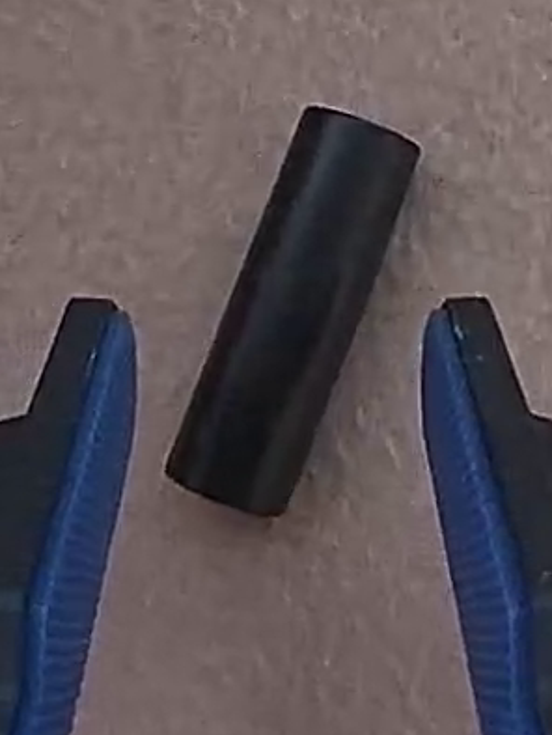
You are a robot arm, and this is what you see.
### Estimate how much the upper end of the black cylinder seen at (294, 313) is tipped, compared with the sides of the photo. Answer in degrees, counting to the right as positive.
21

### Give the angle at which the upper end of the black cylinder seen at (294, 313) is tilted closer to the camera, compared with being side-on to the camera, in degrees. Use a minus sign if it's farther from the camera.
4

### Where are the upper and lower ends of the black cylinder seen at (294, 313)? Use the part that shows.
(367, 119) and (219, 505)

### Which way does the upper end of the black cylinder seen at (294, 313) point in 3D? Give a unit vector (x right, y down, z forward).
[0.35, -0.93, -0.12]

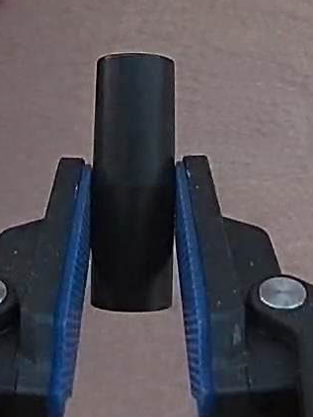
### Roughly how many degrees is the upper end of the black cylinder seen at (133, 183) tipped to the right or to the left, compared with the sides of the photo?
0 degrees

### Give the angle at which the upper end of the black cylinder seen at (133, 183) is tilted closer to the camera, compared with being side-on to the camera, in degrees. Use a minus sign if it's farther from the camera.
4

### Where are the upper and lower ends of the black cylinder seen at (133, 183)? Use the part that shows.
(133, 54) and (134, 312)

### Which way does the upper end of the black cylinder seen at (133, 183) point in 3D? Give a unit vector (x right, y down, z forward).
[0.00, -0.99, -0.10]

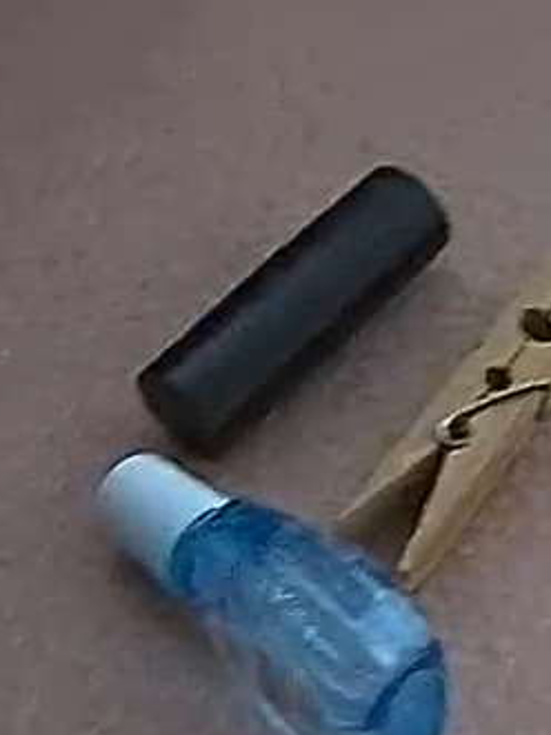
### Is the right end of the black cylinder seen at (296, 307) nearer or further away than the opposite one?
further away

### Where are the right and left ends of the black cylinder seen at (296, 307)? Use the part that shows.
(428, 188) and (165, 428)

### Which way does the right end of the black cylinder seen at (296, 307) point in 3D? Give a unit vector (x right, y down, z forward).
[0.67, -0.63, 0.38]

